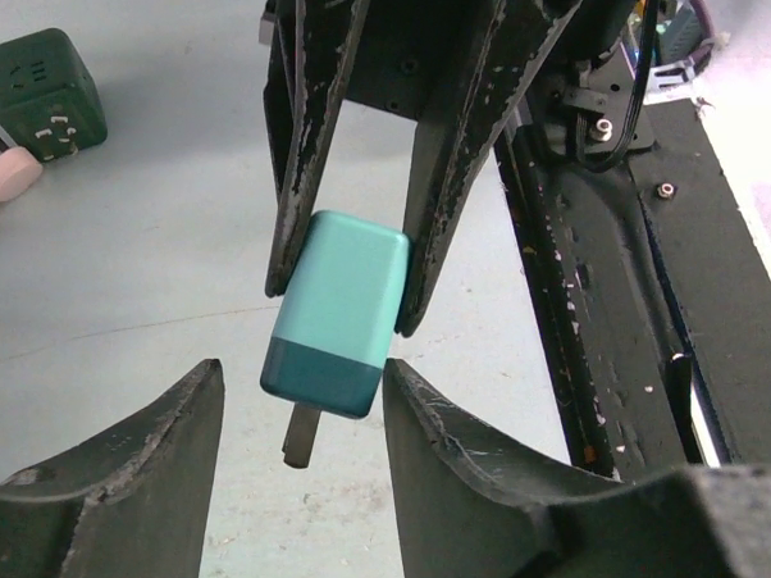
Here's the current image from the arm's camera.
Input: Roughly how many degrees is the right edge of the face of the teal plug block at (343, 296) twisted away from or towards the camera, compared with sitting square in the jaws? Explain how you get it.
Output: Normal (right, down, forward): [0.19, -0.19, -0.96]
Line between the fingertips: [0.99, 0.00, 0.14]
Result: 3° away
